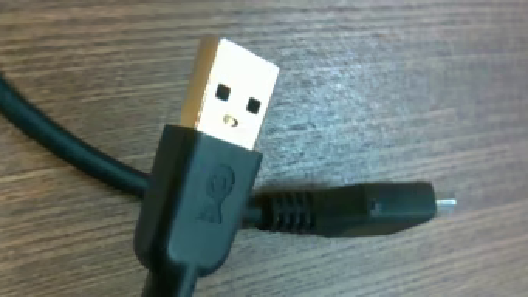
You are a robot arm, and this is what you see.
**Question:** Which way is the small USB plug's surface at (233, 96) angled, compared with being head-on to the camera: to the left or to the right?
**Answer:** right

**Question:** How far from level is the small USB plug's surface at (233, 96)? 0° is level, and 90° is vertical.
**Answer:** 5°

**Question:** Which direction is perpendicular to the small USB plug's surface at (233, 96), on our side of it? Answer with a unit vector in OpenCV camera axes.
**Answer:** x=0.52, y=0.05, z=-0.85

